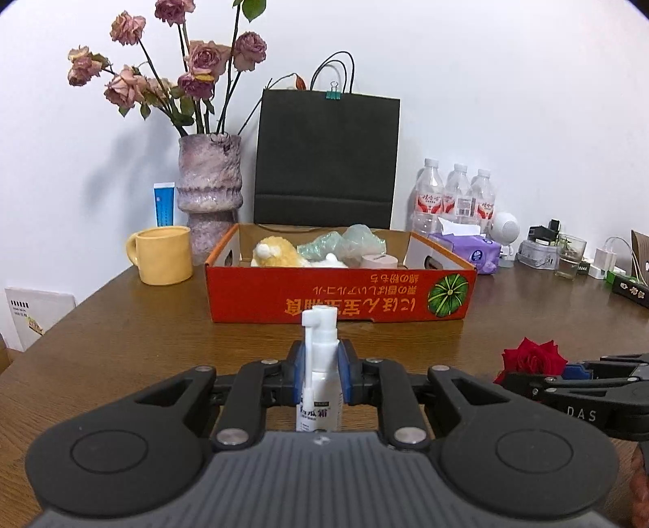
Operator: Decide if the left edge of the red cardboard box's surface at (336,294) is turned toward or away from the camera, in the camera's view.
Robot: toward the camera
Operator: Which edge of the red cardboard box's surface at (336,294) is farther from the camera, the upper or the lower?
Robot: the lower edge
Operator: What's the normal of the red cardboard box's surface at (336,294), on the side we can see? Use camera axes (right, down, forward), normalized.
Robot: x=0.12, y=0.36, z=-0.93
